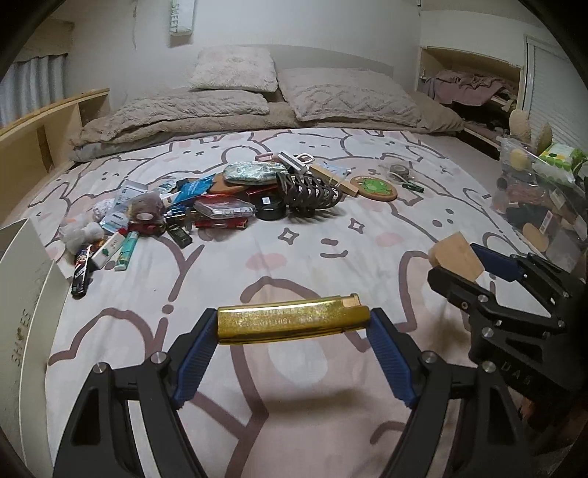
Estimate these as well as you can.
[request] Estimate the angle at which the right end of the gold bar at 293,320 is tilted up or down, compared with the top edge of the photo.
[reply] up by 7 deg
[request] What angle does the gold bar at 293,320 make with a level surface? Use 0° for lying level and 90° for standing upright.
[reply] 5 deg
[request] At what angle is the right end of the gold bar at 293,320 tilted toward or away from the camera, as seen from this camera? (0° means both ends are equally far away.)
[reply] 0 deg
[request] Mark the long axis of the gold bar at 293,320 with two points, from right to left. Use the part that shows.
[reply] 369,308 and 217,327
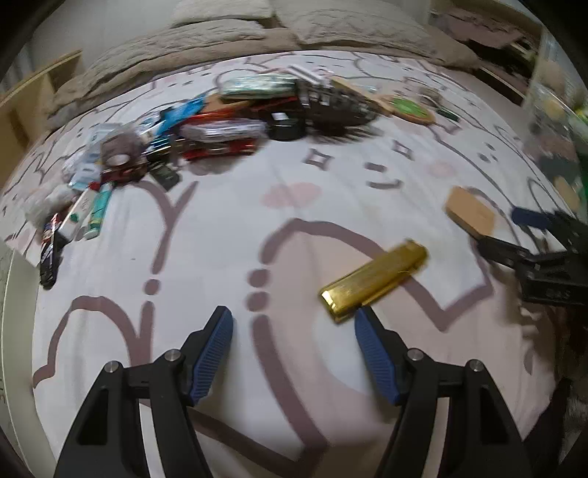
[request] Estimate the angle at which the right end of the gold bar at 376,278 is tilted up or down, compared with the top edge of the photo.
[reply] up by 32 deg
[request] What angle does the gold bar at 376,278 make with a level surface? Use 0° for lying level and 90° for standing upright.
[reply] 1 deg
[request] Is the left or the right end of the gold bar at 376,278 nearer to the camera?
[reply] left
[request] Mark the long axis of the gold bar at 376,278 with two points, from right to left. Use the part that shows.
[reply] 425,246 and 325,308
